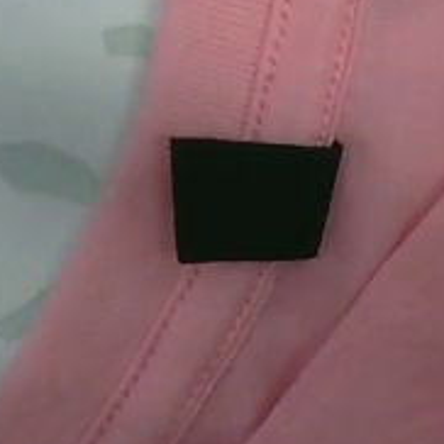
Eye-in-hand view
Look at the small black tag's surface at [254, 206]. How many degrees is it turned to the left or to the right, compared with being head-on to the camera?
14 degrees right.
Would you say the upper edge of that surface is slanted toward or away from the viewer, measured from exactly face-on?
Toward.
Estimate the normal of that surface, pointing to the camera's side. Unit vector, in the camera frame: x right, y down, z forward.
(0.21, 0.23, -0.95)
